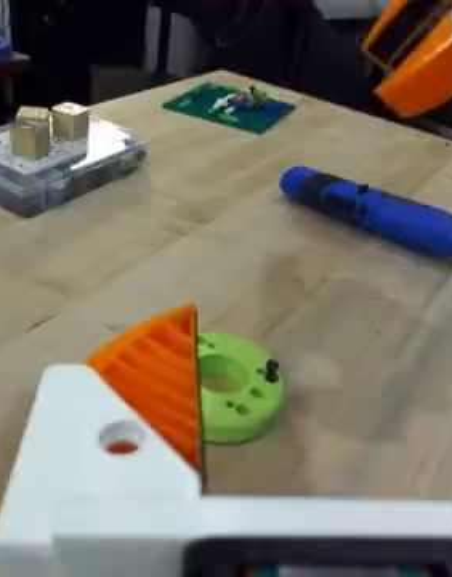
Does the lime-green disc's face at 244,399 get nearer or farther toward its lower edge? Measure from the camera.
nearer
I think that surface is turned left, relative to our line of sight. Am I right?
no
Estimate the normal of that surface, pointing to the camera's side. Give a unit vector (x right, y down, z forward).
x=0.16, y=-0.82, z=-0.55
